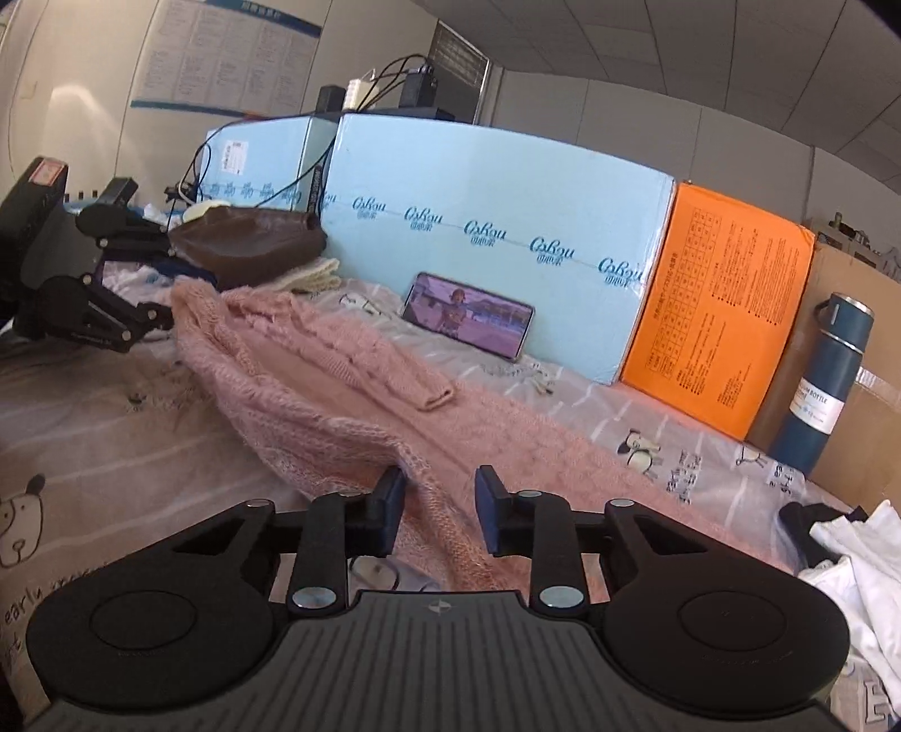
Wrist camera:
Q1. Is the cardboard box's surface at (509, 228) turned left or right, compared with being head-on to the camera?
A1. left

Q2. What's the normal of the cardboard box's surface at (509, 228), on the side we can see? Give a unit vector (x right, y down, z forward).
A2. x=-0.35, y=0.25, z=-0.90

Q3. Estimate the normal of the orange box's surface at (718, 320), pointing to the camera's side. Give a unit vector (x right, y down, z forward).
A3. x=-0.64, y=0.11, z=-0.76

